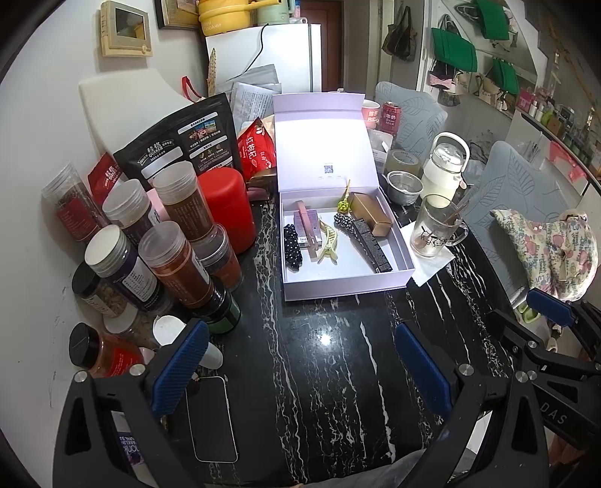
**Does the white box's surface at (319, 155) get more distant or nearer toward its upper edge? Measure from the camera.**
More distant.

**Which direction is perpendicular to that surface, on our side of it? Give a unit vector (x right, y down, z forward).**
(0.02, -0.12, -0.99)

